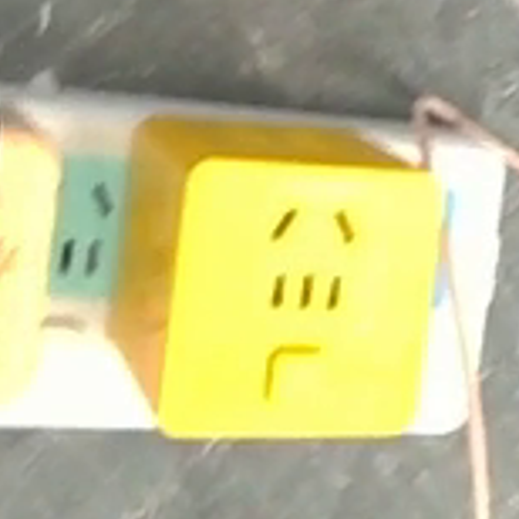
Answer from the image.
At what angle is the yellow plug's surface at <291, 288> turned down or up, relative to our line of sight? 15 degrees down
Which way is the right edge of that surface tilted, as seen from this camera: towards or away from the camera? away
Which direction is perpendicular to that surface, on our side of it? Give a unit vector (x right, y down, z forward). (0.25, 0.24, -0.94)
